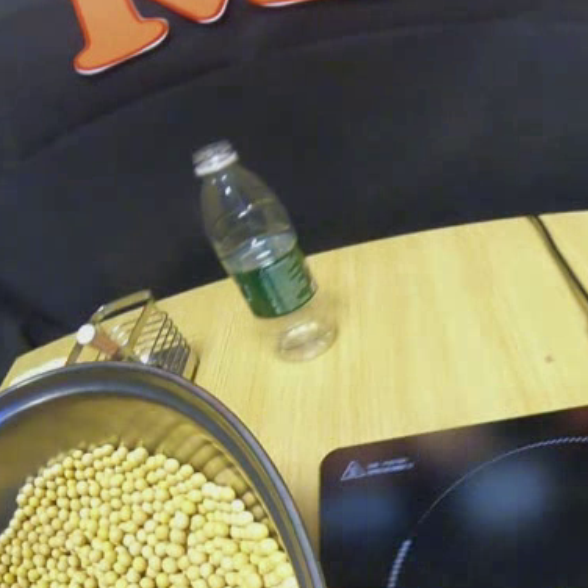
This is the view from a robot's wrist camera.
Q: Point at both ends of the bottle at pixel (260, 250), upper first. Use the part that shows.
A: (207, 145) and (315, 357)
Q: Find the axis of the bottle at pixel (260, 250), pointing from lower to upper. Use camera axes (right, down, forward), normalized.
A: (-0.38, -0.86, -0.35)
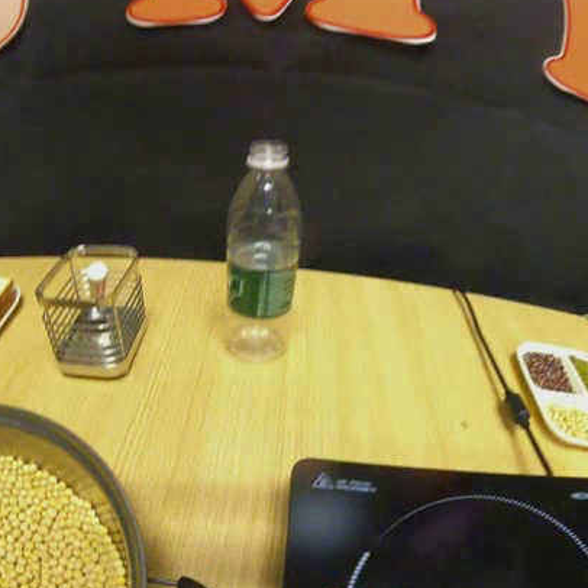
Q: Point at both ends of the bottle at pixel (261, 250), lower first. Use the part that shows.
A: (250, 360) and (271, 140)
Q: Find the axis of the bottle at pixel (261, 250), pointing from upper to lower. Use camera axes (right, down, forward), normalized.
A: (-0.13, 0.92, 0.36)
